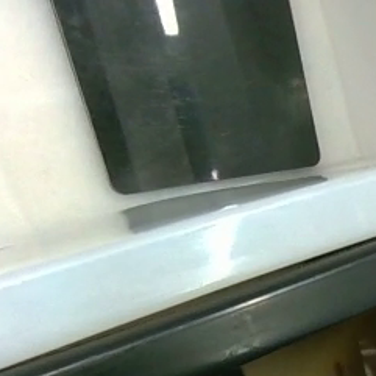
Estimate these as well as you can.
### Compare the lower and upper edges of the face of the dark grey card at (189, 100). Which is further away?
the upper edge

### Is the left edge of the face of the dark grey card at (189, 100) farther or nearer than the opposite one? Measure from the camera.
nearer

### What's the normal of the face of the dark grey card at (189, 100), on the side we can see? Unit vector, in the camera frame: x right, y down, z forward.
(0.25, -0.11, -0.96)

